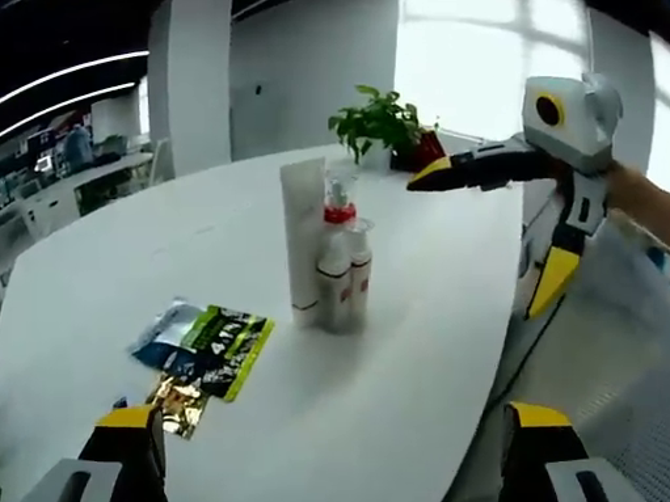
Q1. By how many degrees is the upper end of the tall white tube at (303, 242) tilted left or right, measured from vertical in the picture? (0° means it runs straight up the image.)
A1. 0 degrees.

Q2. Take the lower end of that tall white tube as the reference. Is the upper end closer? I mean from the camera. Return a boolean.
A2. True

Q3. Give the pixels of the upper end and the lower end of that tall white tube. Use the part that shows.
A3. (304, 157) and (305, 326)

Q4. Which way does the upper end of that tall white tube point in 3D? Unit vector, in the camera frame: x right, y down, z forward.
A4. x=0.04, y=-0.90, z=-0.43

